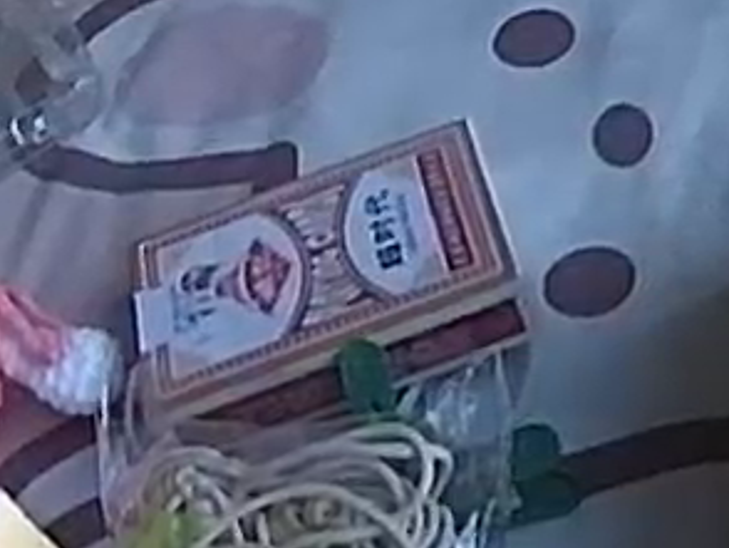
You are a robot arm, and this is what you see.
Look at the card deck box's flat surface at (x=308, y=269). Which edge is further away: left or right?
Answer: Left.
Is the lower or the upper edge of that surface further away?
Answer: Upper.
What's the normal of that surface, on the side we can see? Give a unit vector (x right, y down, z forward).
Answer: (-0.33, -0.68, -0.65)
